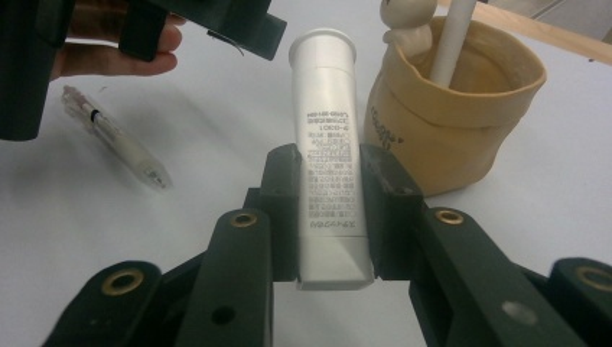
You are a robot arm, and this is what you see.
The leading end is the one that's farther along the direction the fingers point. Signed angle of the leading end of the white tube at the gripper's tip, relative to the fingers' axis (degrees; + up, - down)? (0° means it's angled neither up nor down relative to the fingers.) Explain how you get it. Ends: upper (318, 29); lower (338, 289)
Axis, lower to upper (right, down, forward): [-0.04, -0.92, 0.40]
Fingers: [-0.01, -0.29, 0.96]
Result: 50
